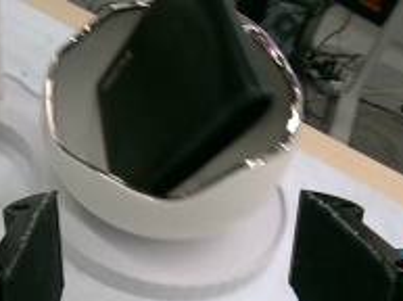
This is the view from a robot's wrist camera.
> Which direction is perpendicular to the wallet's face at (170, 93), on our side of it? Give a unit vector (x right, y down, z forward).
[-0.77, -0.23, -0.60]
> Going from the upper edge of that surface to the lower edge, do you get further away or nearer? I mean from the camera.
Nearer.
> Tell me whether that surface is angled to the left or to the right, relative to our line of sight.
To the left.
